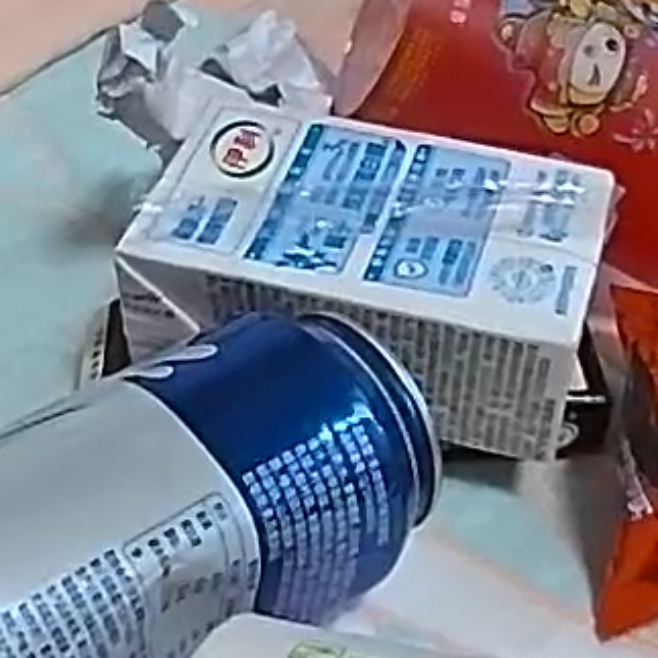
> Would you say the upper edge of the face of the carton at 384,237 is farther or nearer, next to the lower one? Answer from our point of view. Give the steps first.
Normal (right, down, forward): [-0.02, -0.71, -0.70]
Result: Farther
